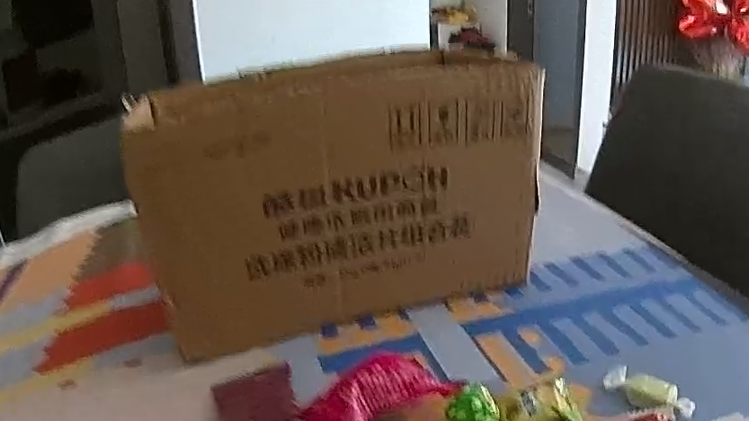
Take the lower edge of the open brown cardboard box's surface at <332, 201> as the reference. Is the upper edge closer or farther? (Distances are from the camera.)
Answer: closer
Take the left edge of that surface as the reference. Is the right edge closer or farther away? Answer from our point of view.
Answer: farther away
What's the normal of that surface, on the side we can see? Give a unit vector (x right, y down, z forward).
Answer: (0.26, 0.36, -0.90)
